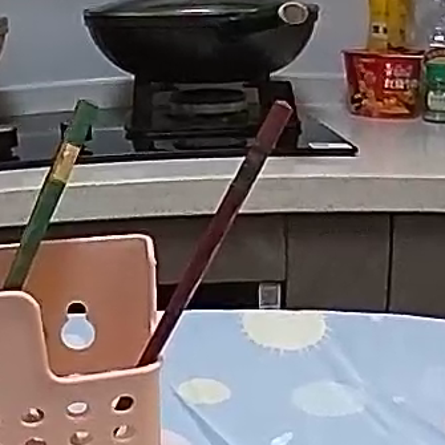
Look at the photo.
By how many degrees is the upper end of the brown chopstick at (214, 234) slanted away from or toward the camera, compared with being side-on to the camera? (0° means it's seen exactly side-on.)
7° toward the camera
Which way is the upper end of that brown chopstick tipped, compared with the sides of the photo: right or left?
Right
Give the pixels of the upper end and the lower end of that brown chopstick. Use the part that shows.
(285, 102) and (143, 367)
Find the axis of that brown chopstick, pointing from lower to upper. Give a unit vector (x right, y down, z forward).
x=0.47, y=-0.88, z=-0.10
